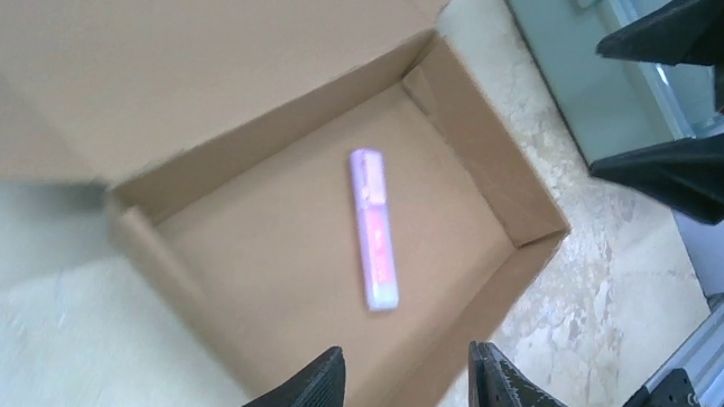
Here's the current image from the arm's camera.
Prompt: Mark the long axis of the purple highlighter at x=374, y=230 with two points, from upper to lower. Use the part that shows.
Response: x=364, y=148 and x=384, y=310

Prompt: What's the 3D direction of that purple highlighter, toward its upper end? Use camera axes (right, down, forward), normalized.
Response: x=-0.10, y=-0.95, z=0.29

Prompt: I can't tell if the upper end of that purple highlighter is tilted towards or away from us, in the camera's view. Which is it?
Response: Away from us

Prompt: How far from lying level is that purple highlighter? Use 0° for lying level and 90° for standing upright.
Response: 1 degree

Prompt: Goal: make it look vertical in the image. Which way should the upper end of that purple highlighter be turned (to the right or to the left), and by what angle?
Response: Turn it to the right by 7 degrees

